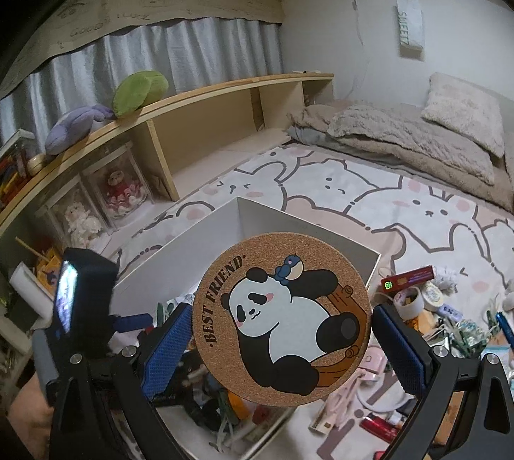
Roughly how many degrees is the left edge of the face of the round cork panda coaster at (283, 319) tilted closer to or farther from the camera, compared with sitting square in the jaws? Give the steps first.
Normal (right, down, forward): [-0.07, -0.37, -0.92]
Line between the fingertips: [0.99, 0.00, -0.12]
Result: 3 degrees closer to the camera
